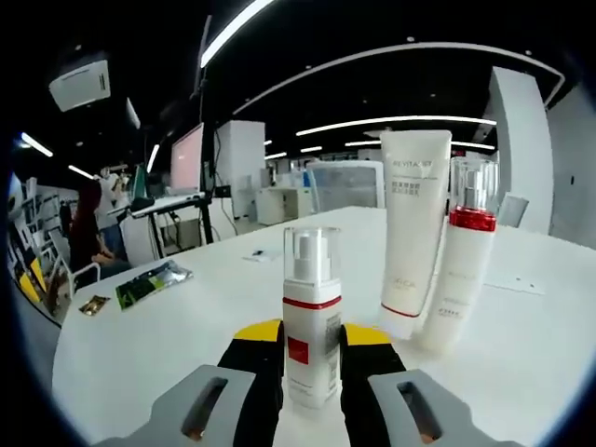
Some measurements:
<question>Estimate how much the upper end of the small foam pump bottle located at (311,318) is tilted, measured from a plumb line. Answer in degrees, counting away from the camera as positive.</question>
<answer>18</answer>
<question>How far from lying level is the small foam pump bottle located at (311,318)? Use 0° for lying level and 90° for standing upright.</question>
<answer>72°</answer>
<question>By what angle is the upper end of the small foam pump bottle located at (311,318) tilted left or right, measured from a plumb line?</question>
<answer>1° right</answer>
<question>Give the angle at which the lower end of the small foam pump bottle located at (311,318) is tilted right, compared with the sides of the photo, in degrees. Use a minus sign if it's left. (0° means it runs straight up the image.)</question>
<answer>2</answer>
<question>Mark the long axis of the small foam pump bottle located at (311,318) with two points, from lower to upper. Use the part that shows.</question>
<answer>(314,407) and (308,226)</answer>
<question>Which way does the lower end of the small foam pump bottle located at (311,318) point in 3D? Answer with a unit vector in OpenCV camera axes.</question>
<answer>(0.03, 1.00, -0.09)</answer>
